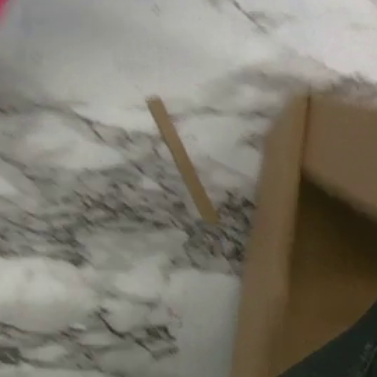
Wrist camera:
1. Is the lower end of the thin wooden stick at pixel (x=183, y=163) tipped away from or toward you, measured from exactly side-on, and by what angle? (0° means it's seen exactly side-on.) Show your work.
Ends: lower (x=213, y=225); upper (x=151, y=97)
Axis, upper to lower (right, down, forward): (0.40, 0.91, -0.08)
Result: 7 degrees toward
